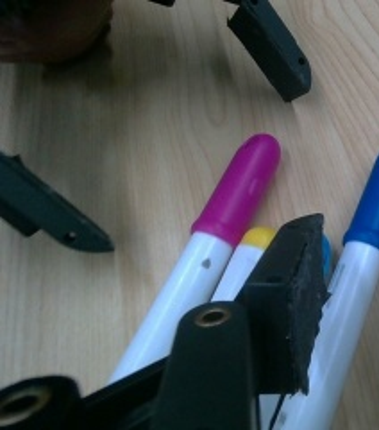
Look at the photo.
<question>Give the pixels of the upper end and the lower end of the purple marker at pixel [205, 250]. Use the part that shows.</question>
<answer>[271, 136] and [127, 386]</answer>
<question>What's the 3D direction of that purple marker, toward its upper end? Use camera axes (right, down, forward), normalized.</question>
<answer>[0.48, -0.84, 0.27]</answer>
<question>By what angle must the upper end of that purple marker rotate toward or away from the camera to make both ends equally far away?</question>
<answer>Turn it 14 deg toward the camera</answer>
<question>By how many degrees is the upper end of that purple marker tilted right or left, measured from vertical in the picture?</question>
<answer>30 deg right</answer>
